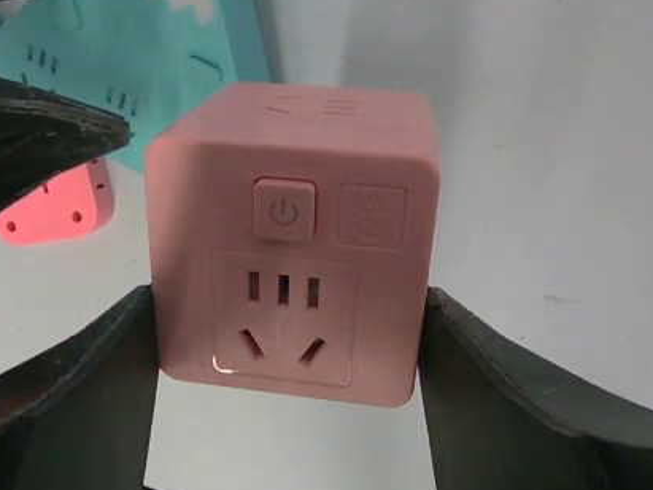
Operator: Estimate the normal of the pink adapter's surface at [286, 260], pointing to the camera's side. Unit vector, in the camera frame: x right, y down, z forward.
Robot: x=-0.05, y=0.37, z=-0.93
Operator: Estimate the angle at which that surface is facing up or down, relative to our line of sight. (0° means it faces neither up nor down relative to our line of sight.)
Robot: down by 23°
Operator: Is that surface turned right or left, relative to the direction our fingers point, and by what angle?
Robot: left by 6°
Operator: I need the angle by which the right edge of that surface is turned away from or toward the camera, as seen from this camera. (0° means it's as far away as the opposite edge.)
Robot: toward the camera by 7°
